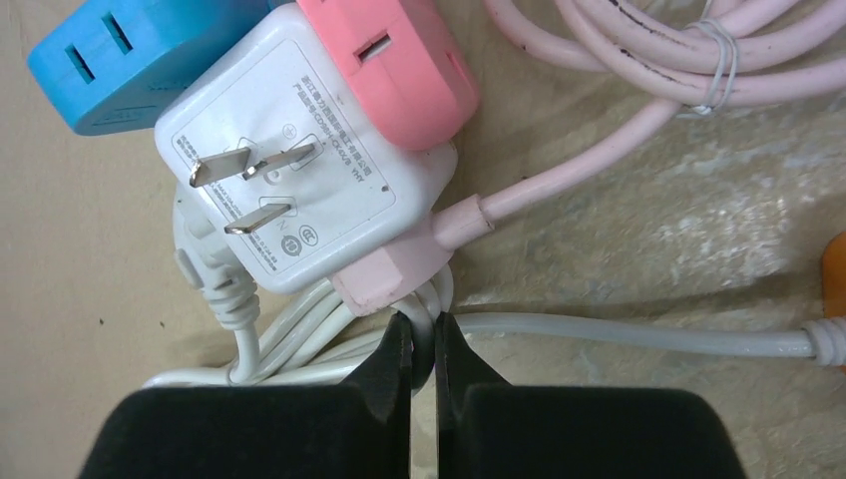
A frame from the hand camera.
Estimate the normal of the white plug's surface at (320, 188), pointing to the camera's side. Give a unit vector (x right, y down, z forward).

[-0.14, 0.31, -0.94]

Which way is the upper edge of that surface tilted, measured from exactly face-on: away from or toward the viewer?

Toward the viewer.

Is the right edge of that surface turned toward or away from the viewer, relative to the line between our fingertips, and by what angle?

Toward the viewer by 7°.

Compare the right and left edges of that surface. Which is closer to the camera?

The right edge.

